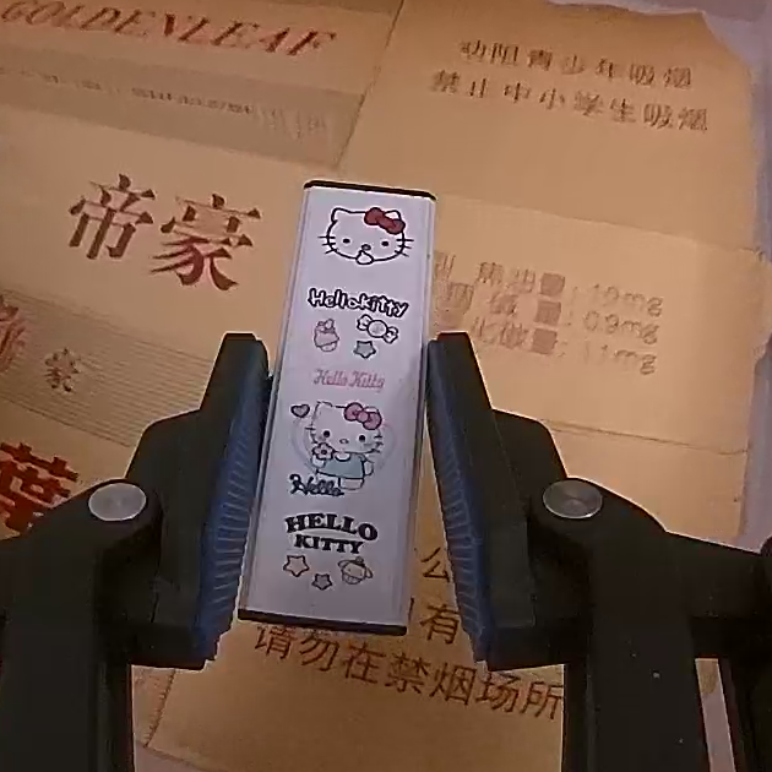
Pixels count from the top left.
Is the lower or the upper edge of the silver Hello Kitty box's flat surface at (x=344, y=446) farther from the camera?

upper

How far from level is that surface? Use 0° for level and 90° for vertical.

4°

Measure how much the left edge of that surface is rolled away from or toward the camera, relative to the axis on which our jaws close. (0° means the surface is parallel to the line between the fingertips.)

1° away

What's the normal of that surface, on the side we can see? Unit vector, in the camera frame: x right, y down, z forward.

(0.02, -0.33, -0.94)

